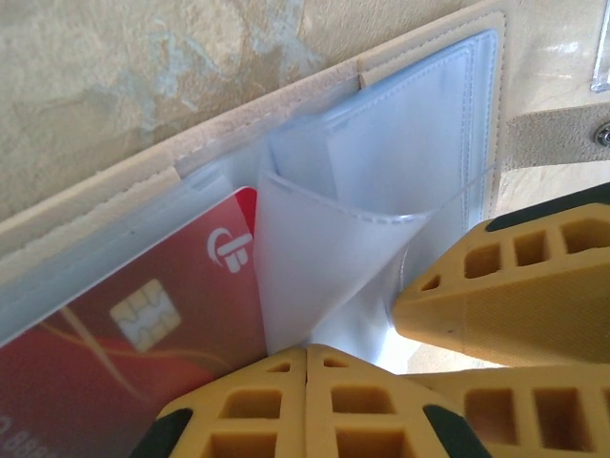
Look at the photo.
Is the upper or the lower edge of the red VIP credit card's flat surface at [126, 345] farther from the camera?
the lower edge

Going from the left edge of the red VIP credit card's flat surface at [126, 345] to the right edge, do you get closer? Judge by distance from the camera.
no

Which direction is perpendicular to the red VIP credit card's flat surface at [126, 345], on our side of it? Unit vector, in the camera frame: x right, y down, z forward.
[0.69, 0.25, -0.68]

